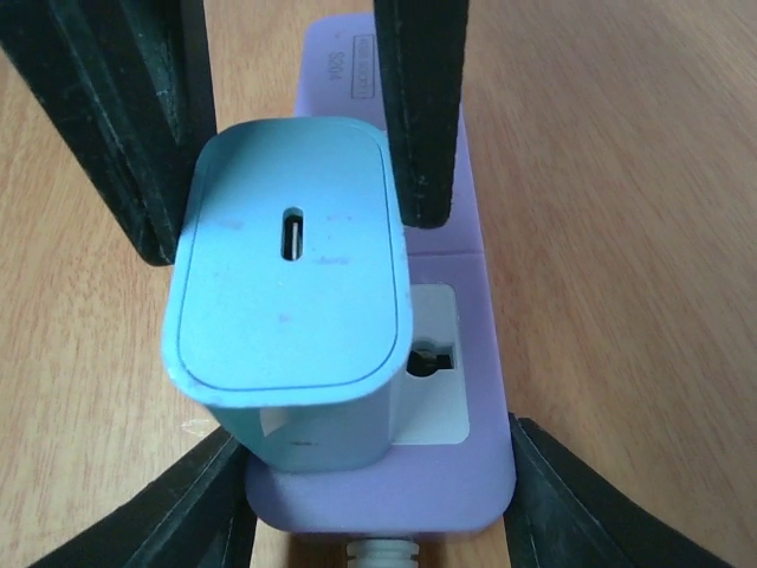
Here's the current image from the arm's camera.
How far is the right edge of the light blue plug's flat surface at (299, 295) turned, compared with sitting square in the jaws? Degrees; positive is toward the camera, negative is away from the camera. 0
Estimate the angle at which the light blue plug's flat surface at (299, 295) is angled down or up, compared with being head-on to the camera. Up by 30°
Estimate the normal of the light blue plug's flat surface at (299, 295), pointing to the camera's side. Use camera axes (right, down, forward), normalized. [-0.01, -0.51, -0.86]
